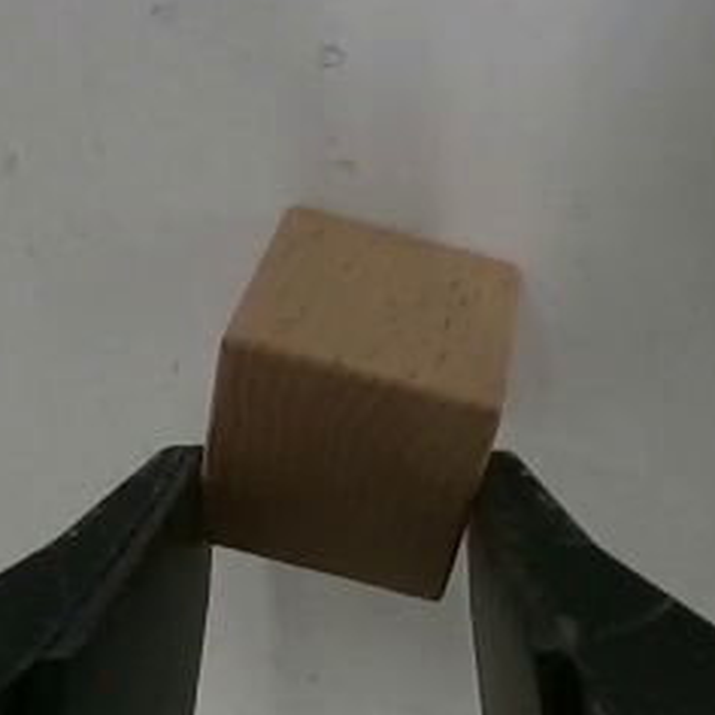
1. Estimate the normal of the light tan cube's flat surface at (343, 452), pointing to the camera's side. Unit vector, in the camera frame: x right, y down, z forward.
x=-0.18, y=0.58, z=-0.79
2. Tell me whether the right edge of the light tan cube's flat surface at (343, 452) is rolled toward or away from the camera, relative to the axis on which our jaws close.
toward the camera
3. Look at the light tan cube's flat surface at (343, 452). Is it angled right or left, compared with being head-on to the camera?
left
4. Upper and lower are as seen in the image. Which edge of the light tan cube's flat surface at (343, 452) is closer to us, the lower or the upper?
the upper edge
